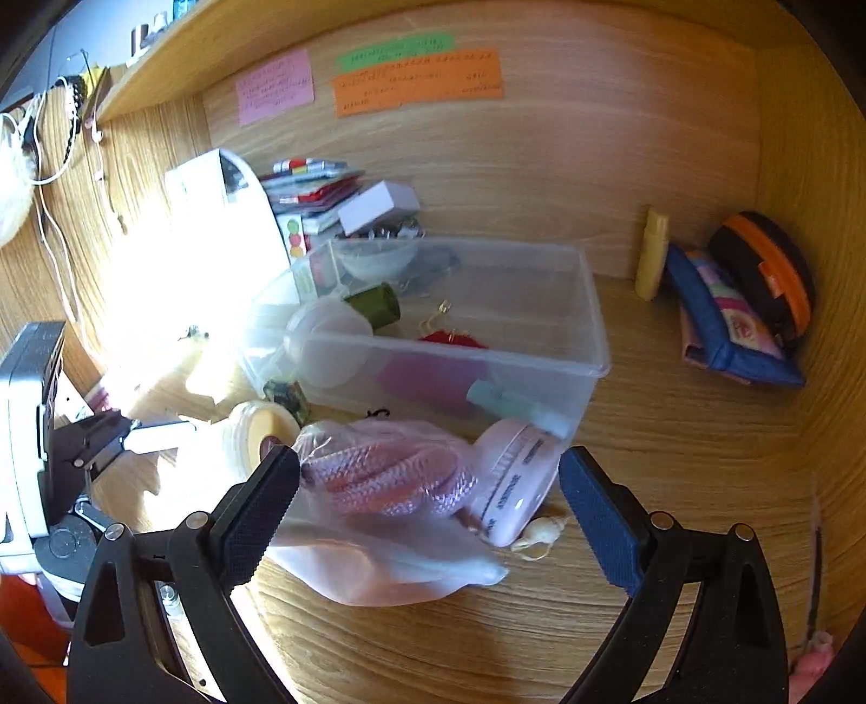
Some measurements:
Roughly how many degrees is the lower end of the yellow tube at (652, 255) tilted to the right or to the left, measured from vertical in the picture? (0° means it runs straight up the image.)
Left by 11°.
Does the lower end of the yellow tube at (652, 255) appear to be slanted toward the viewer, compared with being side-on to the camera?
No.
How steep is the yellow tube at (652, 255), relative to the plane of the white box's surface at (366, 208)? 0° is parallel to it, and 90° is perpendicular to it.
16°.
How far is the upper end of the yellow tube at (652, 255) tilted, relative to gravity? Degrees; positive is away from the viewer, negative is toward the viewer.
-1
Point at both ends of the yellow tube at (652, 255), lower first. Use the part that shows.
(642, 300) and (660, 209)
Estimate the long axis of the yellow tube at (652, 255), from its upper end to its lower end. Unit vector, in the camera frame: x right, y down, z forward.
(0.12, 0.76, 0.64)
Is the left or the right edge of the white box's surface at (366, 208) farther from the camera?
Left.
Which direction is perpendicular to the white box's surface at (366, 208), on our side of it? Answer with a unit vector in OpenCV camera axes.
(-0.34, 0.40, -0.85)
